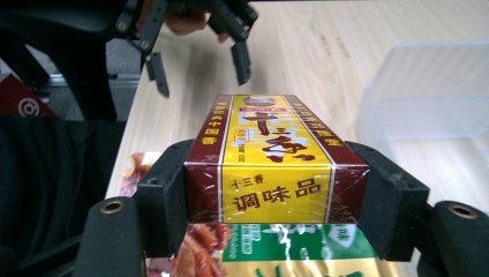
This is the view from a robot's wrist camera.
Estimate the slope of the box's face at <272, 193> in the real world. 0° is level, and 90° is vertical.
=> 53 deg.
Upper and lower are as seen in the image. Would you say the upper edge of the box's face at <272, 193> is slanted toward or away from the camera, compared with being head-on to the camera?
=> Toward.
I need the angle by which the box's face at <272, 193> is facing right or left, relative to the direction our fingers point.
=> Right by 1 deg.
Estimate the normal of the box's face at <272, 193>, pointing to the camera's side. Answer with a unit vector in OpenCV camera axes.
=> [0.02, 0.30, -0.95]
